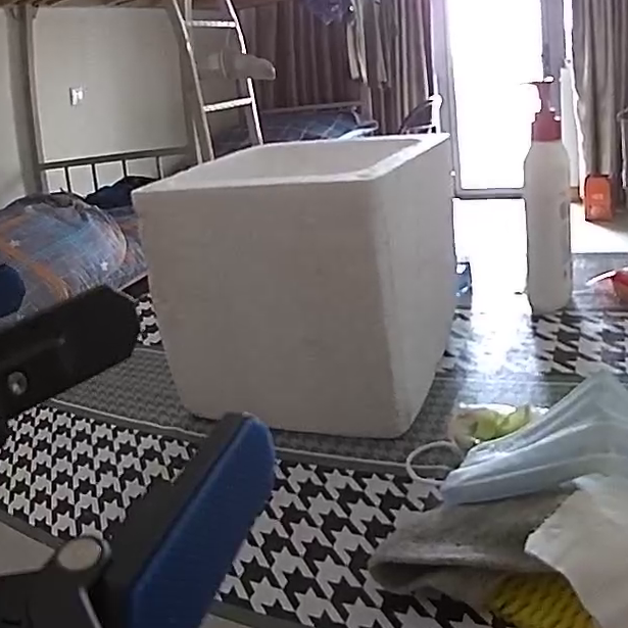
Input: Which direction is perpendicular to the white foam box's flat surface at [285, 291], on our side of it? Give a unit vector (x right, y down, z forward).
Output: (-0.43, 0.40, -0.81)
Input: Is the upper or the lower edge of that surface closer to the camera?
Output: The upper edge.
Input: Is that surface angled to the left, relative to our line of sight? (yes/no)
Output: Yes.
